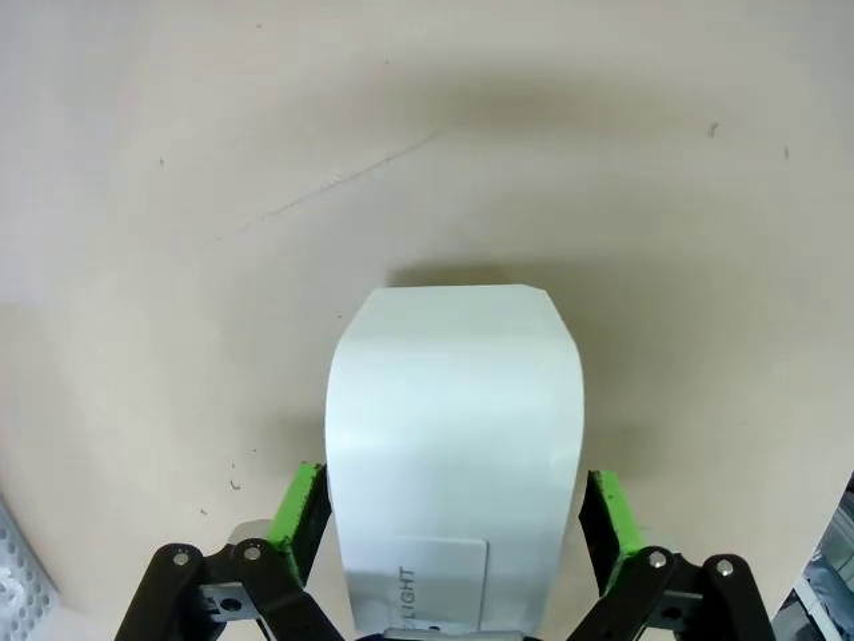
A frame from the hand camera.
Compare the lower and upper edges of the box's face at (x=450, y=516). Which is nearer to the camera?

Upper.

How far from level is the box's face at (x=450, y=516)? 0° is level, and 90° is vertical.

7 degrees.

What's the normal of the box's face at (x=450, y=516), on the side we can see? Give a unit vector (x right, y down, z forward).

x=-0.04, y=0.22, z=-0.97

